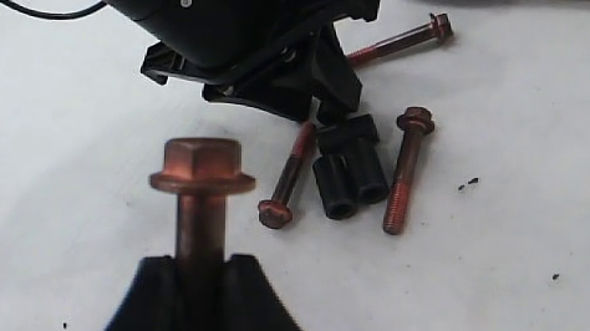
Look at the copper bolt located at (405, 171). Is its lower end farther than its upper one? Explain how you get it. Ends: lower (391, 234); upper (419, 107)
Axis, upper to lower (right, down, forward): (-0.27, 0.86, -0.44)
Result: No
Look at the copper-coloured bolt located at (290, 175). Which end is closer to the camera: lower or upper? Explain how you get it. Ends: upper (313, 123); lower (268, 227)
Axis, lower to upper (right, down, forward): (0.33, -0.77, 0.54)
Result: Lower
